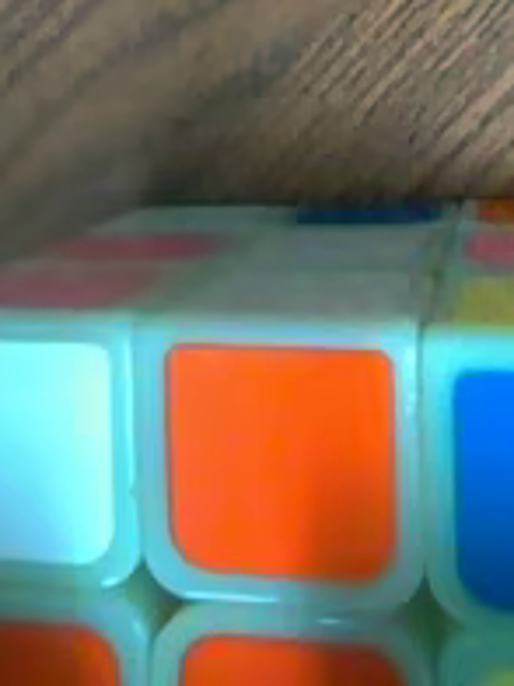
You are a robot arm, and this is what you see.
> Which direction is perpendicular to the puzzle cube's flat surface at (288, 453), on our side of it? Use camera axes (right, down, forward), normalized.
[-0.22, 0.26, -0.94]
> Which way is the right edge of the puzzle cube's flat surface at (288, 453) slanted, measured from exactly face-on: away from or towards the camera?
towards the camera
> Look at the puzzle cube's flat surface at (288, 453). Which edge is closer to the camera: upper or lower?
the upper edge
